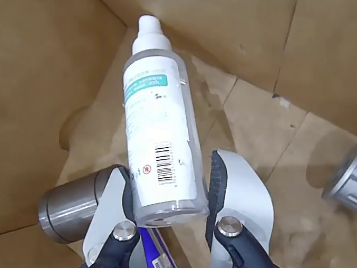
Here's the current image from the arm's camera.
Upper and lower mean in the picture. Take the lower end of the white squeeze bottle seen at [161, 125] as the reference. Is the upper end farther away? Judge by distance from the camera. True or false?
true
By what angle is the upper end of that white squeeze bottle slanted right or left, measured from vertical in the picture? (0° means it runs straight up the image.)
6° left
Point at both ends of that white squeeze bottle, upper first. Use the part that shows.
[148, 15] and [171, 225]
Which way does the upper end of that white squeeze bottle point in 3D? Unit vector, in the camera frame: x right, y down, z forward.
(-0.11, -0.86, 0.50)
